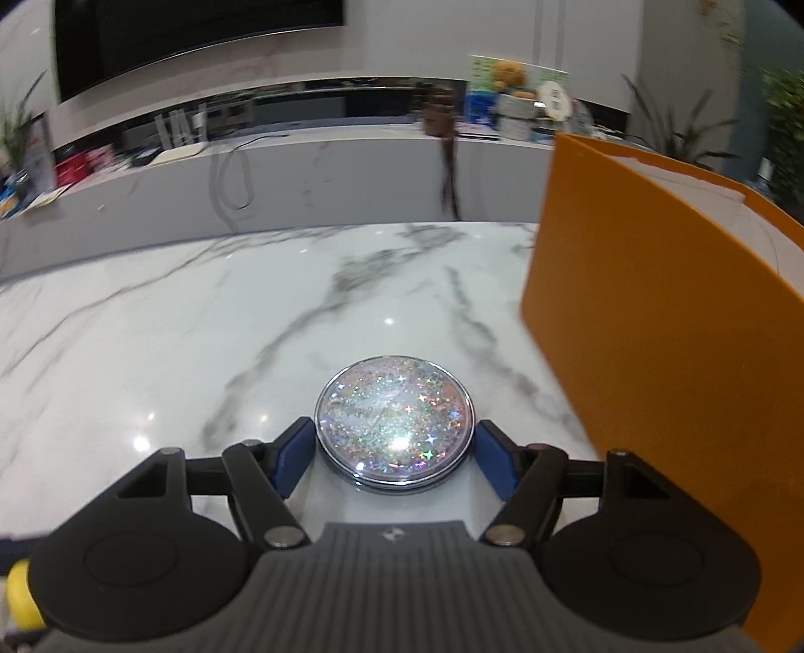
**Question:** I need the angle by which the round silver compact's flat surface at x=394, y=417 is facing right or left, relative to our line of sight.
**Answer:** 0 degrees

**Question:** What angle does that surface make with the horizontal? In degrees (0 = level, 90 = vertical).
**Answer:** 5 degrees

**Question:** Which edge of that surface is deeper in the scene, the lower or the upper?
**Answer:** The upper edge

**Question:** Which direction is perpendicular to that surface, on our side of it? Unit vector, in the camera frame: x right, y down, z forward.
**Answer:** x=0.01, y=-0.70, z=-0.71

